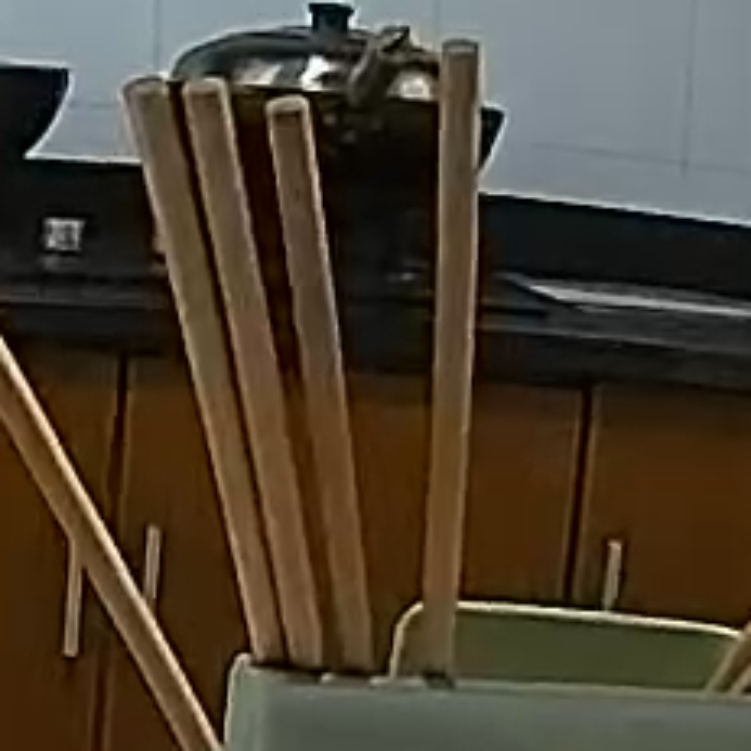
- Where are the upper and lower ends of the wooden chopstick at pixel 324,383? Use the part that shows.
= 287,95 and 355,672
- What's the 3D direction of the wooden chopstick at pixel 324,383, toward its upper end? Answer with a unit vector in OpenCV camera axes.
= x=-0.08, y=-0.87, z=-0.48
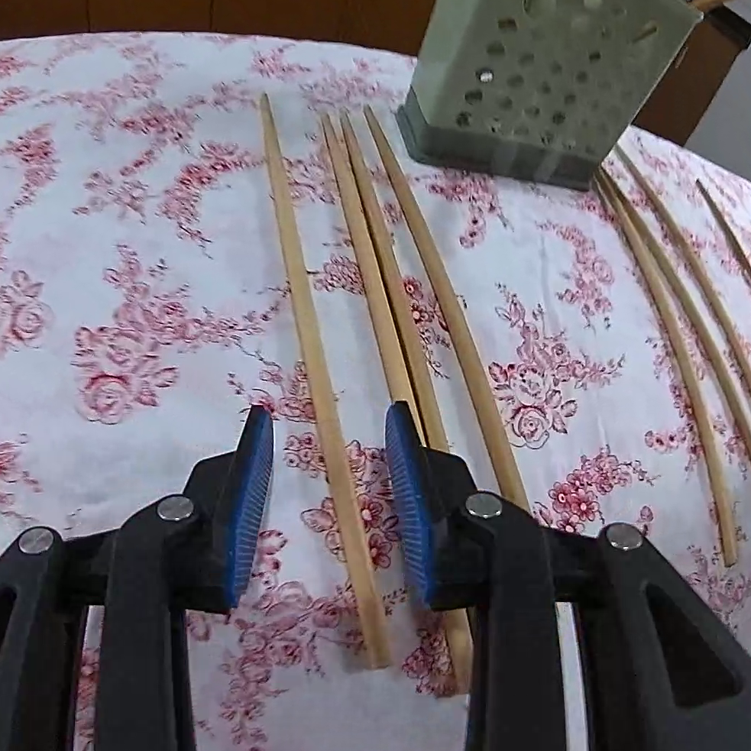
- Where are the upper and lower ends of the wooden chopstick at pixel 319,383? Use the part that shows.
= 262,94 and 383,666
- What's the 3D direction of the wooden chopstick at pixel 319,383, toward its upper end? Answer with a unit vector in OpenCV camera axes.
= x=-0.24, y=-0.88, z=0.40
